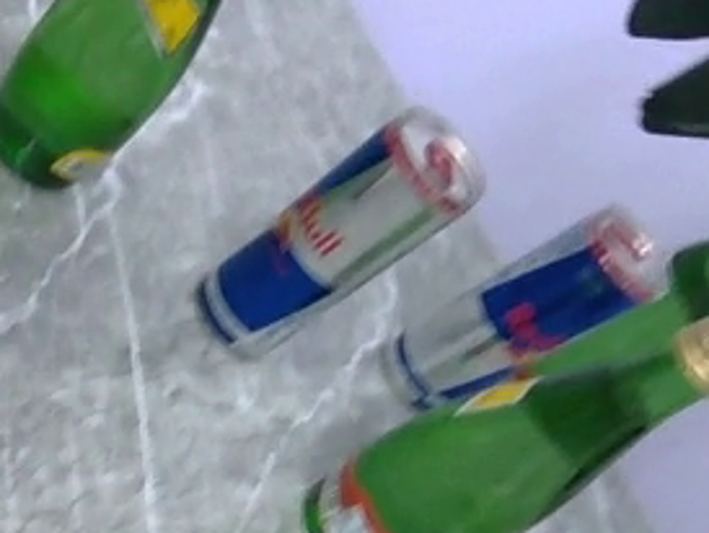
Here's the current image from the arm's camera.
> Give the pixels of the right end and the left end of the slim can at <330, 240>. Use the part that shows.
<461, 137> and <213, 331>
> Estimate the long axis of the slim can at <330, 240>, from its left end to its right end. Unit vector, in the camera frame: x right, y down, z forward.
(0.72, -0.56, -0.41)
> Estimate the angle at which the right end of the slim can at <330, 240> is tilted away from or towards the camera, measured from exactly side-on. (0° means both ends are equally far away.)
25° towards
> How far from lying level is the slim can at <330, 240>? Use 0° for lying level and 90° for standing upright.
87°
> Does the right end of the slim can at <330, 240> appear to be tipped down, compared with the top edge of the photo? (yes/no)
No
